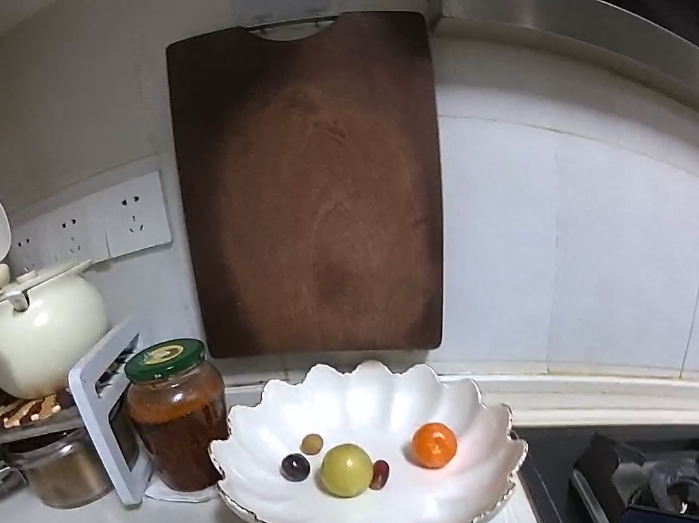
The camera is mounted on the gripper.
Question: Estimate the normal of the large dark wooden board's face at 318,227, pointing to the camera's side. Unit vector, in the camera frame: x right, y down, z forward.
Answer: x=-0.02, y=0.16, z=-0.99

